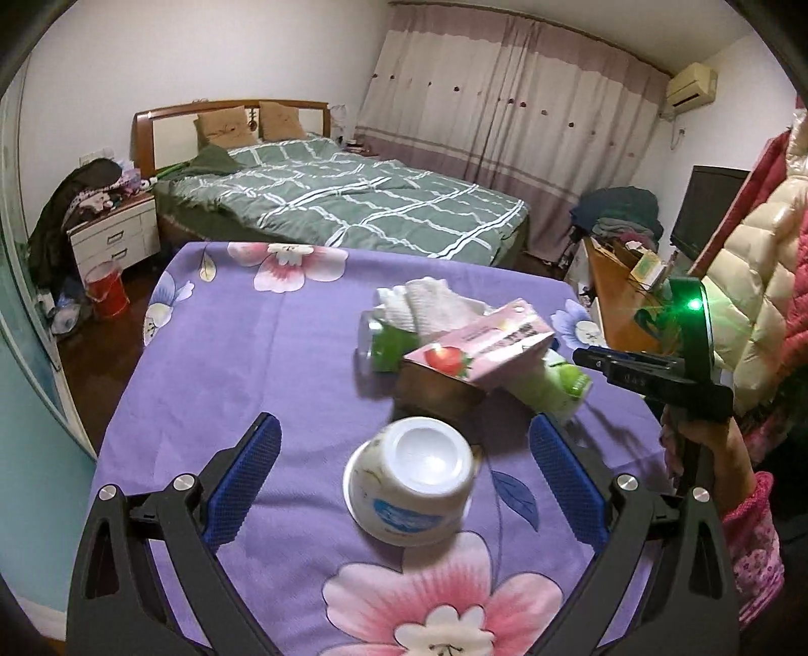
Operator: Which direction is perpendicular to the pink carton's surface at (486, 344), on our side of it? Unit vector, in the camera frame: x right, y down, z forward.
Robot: x=-0.13, y=-0.63, z=-0.76
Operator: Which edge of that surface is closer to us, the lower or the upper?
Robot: the lower edge
